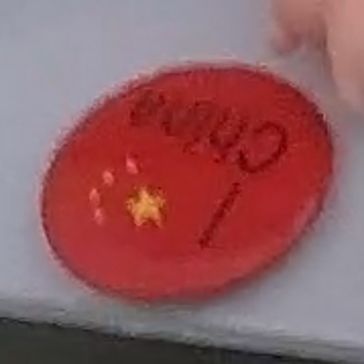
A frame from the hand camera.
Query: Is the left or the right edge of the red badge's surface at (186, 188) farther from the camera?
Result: the left edge
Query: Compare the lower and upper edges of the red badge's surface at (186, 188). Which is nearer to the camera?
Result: the lower edge
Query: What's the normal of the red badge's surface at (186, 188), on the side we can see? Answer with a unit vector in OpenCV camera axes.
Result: x=-0.27, y=-0.59, z=-0.76
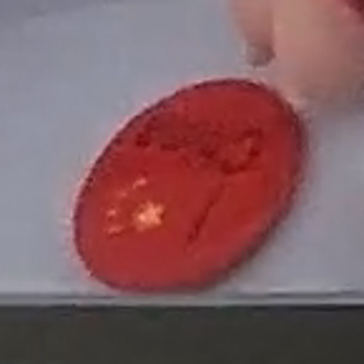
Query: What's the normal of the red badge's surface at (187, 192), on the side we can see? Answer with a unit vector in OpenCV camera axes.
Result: x=-0.51, y=-0.54, z=-0.67
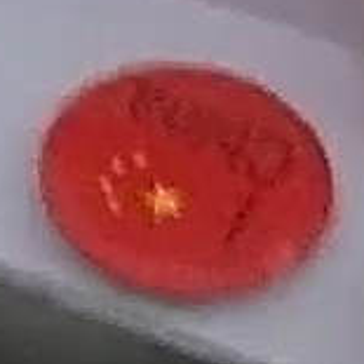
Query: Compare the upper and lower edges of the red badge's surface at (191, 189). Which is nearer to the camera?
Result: the lower edge
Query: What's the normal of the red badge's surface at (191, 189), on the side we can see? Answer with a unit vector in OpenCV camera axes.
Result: x=0.11, y=-0.61, z=-0.78
